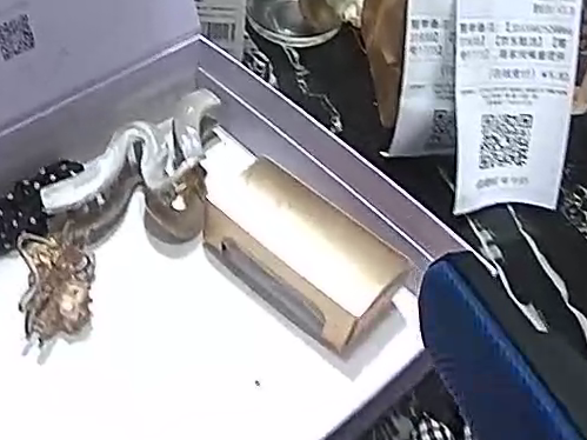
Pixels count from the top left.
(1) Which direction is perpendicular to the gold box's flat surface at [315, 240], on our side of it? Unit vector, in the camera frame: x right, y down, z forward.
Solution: x=0.12, y=-0.59, z=-0.80
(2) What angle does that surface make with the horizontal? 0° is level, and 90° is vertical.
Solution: 1°
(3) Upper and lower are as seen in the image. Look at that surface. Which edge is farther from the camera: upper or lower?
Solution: The upper edge
